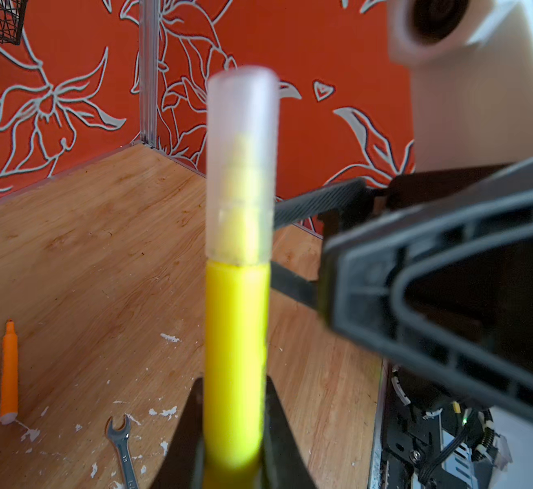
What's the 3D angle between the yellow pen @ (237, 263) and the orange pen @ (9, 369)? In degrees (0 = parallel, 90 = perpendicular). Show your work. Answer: Ends: upper (242, 66); lower (233, 488)
Axis, lower to upper (right, down, forward): [0.04, -0.98, -0.18]
Other ends: upper (10, 319); lower (8, 423)
Other axis, lower to upper: [-0.53, -0.68, 0.51]
Result: 56 degrees
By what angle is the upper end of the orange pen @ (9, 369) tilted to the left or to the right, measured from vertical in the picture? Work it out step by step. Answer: Ends: upper (10, 319); lower (8, 423)
Result: to the right by 1 degree
